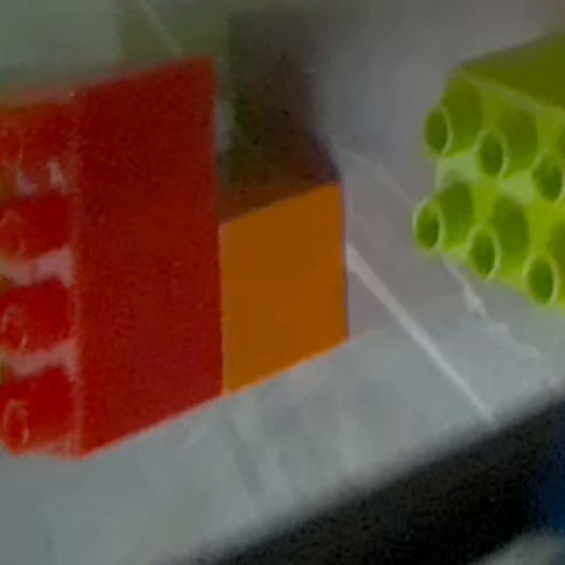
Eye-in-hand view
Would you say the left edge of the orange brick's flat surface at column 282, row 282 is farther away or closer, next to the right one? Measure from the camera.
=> Closer.
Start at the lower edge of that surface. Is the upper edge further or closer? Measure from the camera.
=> Closer.
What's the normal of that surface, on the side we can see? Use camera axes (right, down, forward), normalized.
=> x=0.42, y=0.17, z=-0.89
